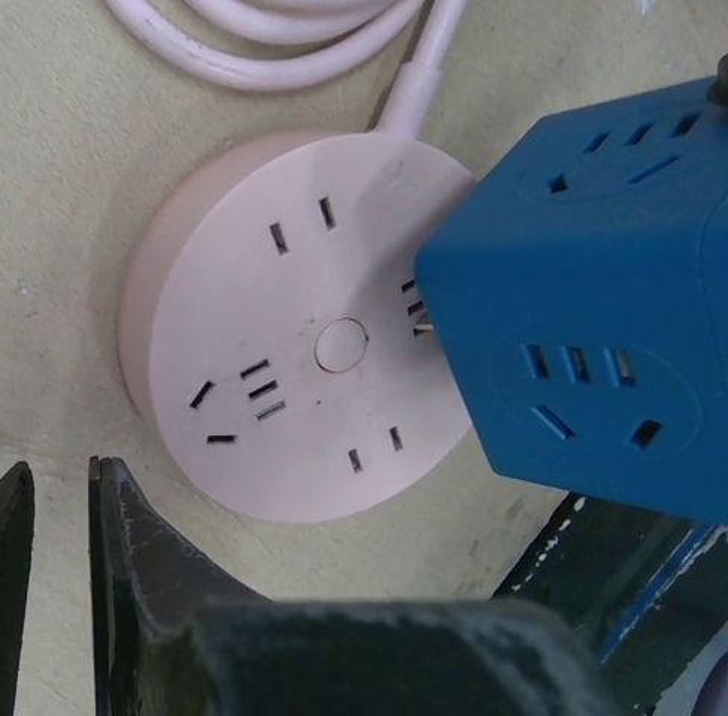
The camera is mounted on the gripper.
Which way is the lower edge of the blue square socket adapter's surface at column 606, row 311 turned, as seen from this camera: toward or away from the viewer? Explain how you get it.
Normal (right, down, forward): x=-0.62, y=0.53, z=-0.58
Result: away
